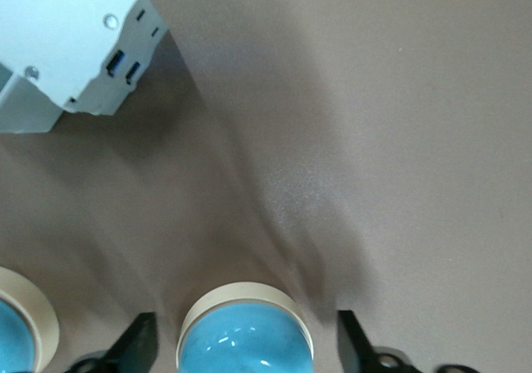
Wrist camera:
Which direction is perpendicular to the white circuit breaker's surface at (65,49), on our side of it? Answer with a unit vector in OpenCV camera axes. (0.10, 0.18, -0.98)
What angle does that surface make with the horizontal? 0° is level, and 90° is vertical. 2°.
